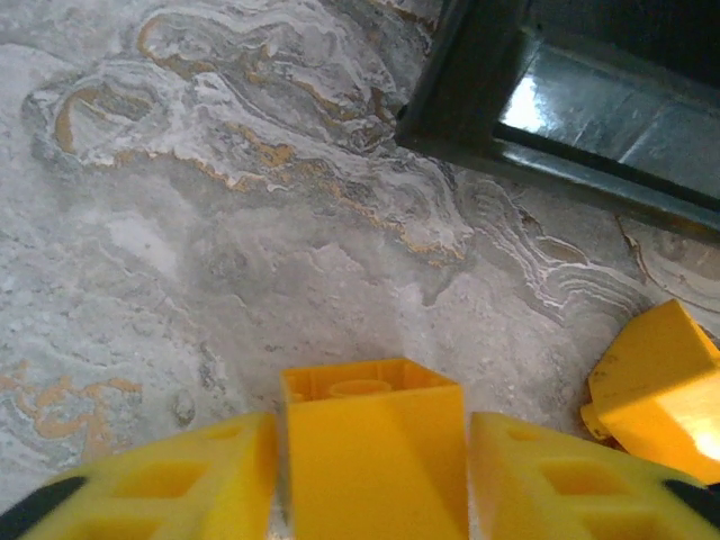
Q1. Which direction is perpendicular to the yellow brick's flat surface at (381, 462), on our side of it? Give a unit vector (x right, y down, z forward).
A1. [0.18, -0.07, -0.98]

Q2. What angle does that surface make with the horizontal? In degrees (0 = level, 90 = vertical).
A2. 4°.

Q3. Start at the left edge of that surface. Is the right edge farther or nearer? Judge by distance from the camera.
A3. Farther.

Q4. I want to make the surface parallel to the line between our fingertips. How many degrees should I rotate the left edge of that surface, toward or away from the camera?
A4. Turn it 12° away from the camera.

